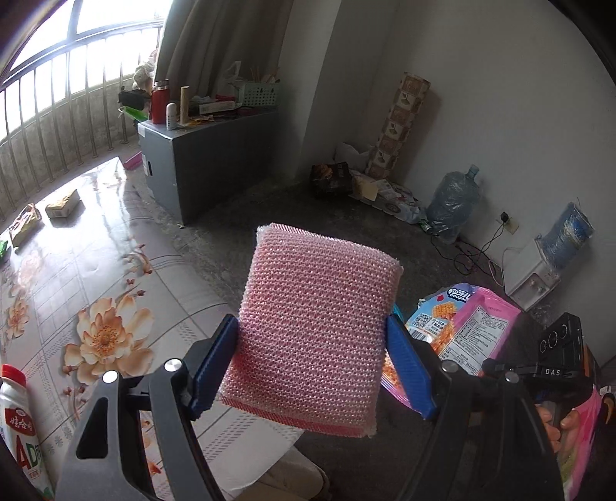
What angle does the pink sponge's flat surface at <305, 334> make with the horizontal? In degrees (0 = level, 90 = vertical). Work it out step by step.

Normal (right, down, forward): x=-0.06, y=-0.35, z=-0.94
Up: x=0.21, y=-0.67, z=-0.72
Result: 27°.

